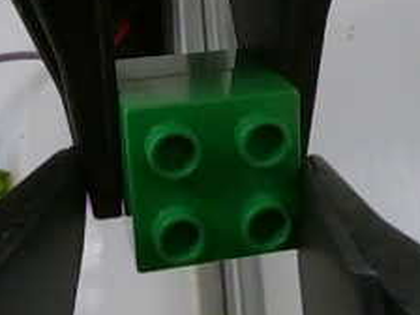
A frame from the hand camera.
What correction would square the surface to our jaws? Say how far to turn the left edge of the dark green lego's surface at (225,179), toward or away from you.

Turn it 10° away from me

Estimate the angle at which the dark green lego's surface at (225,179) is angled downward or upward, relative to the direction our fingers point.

40° upward

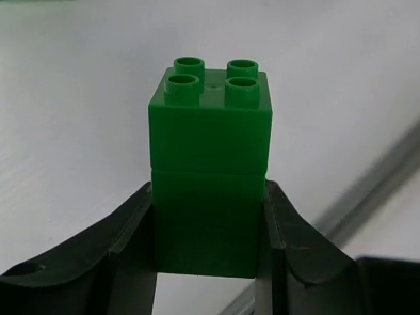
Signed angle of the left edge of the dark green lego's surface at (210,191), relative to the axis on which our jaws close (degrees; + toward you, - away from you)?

-2

